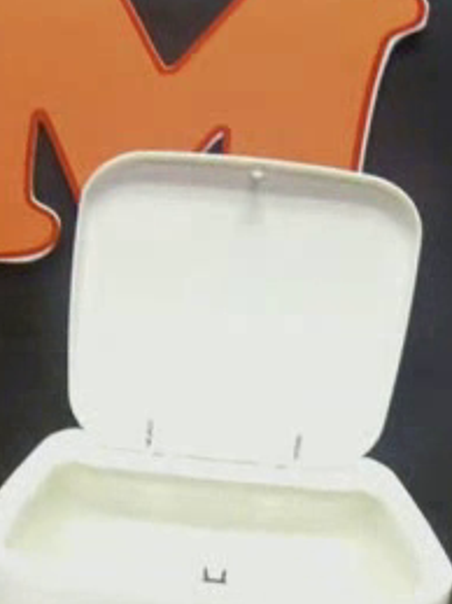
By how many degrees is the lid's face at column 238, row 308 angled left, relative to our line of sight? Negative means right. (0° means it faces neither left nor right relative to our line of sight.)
2
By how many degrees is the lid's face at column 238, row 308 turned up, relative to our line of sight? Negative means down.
-8
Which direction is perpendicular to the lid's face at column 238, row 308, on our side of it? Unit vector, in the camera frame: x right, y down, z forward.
[-0.05, 0.12, -0.99]
